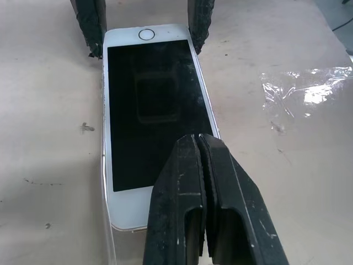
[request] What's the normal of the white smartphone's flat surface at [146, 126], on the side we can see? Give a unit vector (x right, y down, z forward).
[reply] (0.04, -0.48, -0.88)
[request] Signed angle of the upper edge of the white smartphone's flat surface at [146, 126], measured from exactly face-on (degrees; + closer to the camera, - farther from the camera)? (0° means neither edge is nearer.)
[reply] -30
